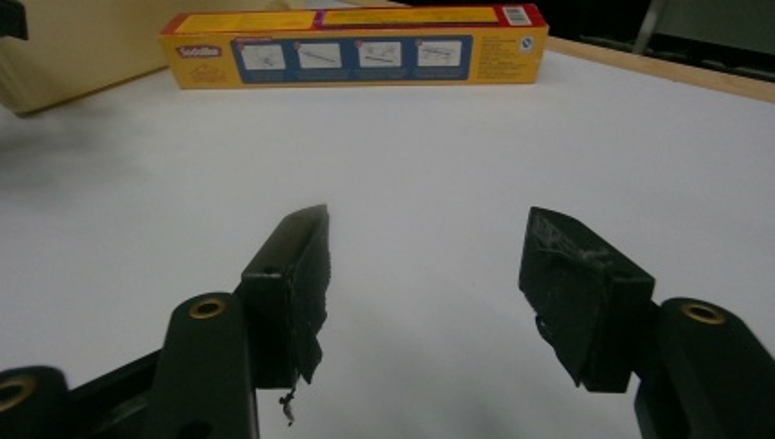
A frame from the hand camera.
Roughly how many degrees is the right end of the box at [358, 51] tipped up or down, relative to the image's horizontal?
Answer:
1 degree up
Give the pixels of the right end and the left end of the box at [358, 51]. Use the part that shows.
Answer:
[544, 49] and [163, 54]
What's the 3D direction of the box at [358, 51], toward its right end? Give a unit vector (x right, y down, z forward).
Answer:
[1.00, 0.01, -0.05]
